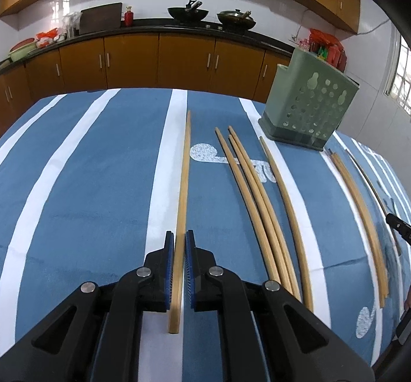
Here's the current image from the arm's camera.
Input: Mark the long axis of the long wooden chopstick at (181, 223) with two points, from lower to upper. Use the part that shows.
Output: (173, 334) and (188, 110)
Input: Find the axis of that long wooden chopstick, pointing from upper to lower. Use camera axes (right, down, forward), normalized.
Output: (0.02, 0.78, -0.63)
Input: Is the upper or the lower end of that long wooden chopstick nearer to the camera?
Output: Lower
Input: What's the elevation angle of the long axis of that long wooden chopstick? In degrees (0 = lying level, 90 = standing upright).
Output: 0°
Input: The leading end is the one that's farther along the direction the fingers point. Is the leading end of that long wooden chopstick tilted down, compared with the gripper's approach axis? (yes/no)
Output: No
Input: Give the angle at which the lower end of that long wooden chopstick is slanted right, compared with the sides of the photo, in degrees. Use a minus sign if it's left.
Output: -4
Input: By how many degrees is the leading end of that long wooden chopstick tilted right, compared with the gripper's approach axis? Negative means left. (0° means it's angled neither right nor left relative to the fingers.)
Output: 5
